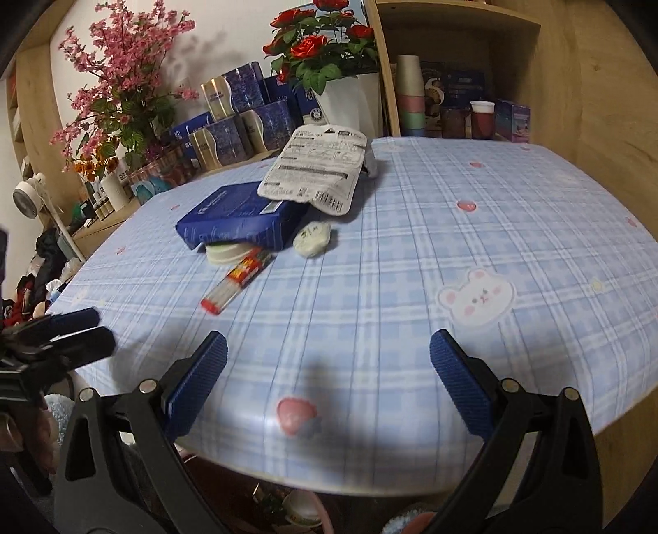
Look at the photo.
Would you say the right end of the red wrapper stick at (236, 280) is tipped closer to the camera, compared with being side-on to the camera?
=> no
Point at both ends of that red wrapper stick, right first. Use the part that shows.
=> (268, 250) and (205, 312)
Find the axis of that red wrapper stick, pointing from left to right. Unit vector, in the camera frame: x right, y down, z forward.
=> x=0.54, y=-0.65, z=0.53
